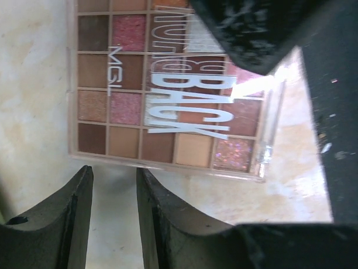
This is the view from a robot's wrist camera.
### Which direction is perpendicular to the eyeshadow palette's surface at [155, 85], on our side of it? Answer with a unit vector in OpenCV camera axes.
x=-0.05, y=0.23, z=-0.97

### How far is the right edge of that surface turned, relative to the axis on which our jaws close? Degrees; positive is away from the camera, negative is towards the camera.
-17

